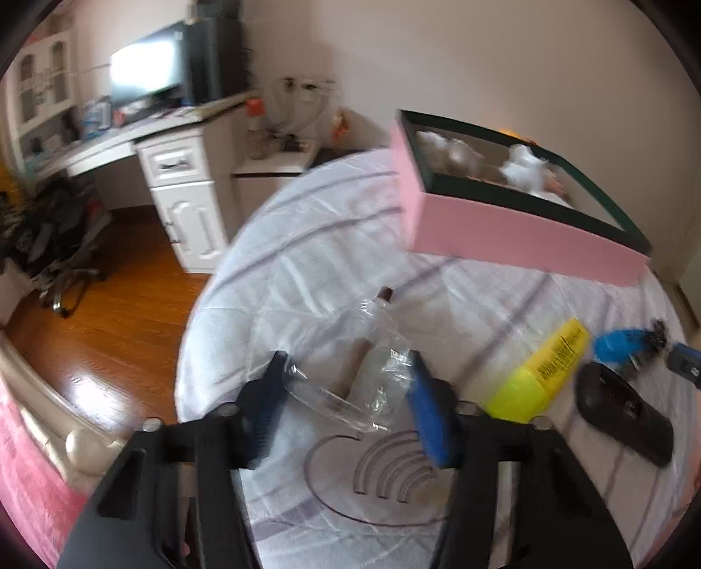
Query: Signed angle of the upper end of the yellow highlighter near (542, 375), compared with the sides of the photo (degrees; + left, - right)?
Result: -39
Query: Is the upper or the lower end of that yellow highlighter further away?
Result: Upper
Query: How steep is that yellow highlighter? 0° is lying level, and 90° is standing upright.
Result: 0°
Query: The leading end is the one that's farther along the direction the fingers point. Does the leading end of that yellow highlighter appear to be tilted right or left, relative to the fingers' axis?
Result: Right
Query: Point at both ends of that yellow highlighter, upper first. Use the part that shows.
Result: (580, 322) and (497, 424)
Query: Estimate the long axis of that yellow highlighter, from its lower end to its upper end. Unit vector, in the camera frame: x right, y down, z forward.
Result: (0.87, -0.31, 0.39)
